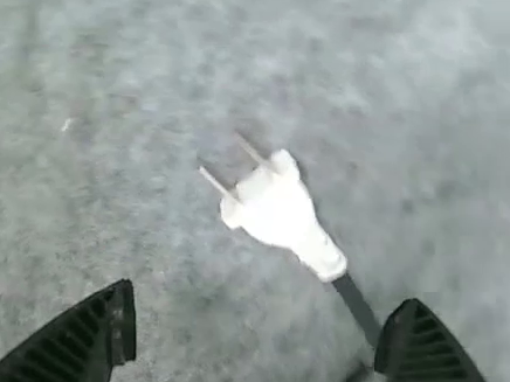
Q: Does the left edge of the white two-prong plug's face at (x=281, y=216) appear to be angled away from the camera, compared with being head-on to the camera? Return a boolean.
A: false
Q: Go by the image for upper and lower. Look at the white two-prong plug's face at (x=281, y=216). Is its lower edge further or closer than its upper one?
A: further
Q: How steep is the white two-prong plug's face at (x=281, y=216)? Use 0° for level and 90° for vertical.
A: 0°
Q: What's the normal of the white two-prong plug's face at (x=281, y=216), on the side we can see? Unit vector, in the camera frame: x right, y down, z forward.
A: (0.11, 0.43, -0.90)
